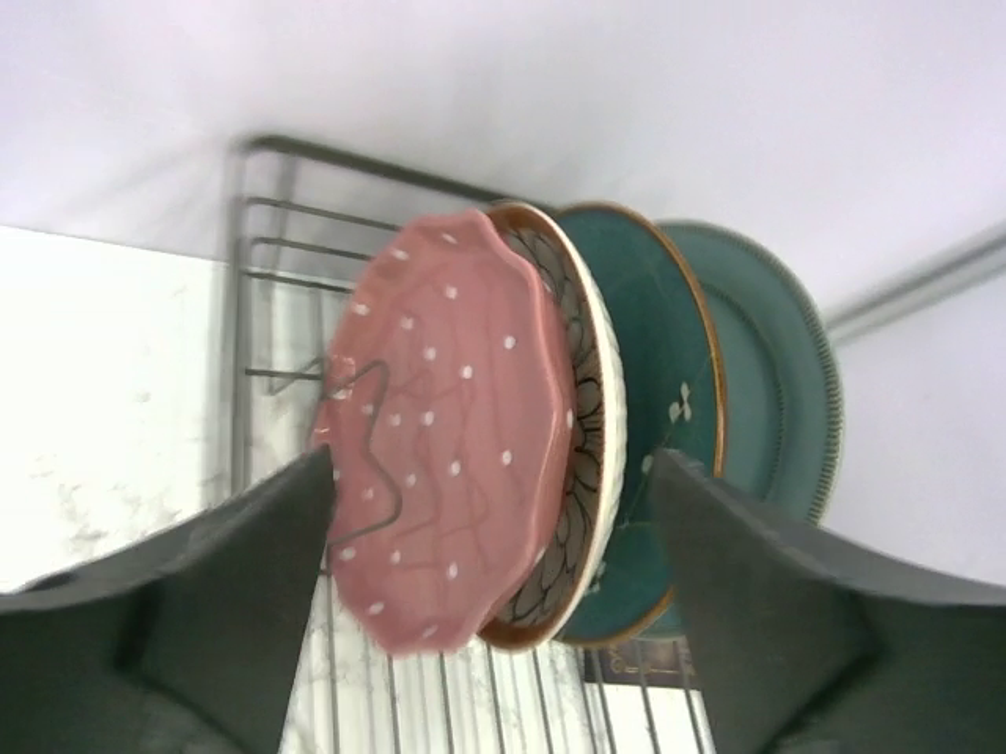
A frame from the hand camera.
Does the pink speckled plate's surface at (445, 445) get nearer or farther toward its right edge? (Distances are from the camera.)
Nearer
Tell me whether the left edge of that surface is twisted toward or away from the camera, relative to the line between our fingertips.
Away
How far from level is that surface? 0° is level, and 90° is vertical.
79°
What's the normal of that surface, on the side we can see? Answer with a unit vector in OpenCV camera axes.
(-0.72, -0.10, -0.69)
